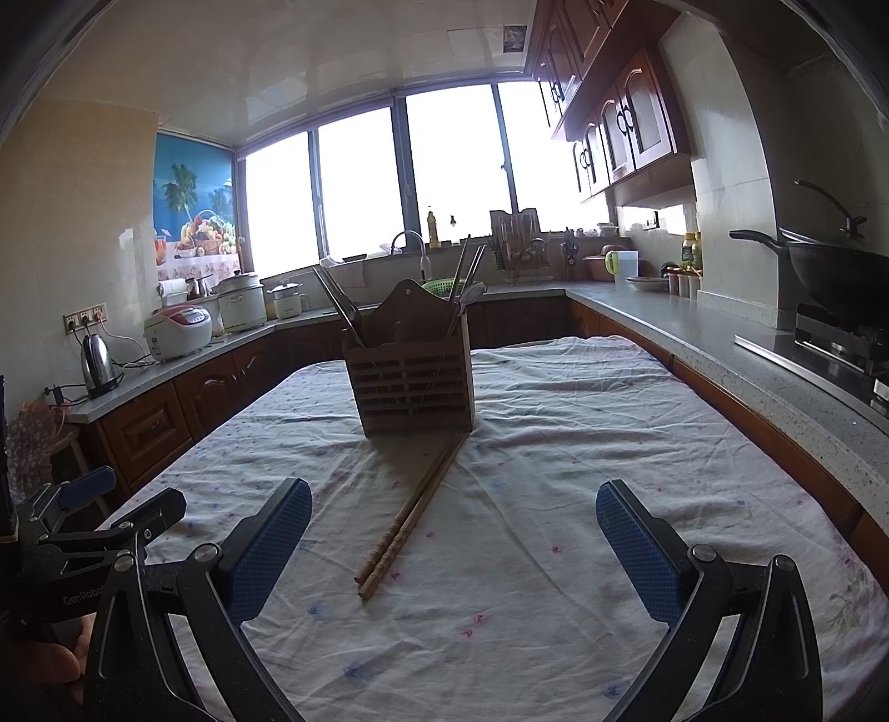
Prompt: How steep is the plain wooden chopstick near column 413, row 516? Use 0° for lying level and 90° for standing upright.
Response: 1 deg

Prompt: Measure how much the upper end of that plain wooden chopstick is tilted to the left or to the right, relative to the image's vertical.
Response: Right by 31 deg

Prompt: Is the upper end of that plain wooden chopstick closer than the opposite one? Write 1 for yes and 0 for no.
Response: 0

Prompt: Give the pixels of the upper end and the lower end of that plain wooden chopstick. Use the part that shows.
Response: column 462, row 430 and column 362, row 599

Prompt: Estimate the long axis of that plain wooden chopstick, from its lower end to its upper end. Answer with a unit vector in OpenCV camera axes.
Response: (0.30, -0.28, 0.91)

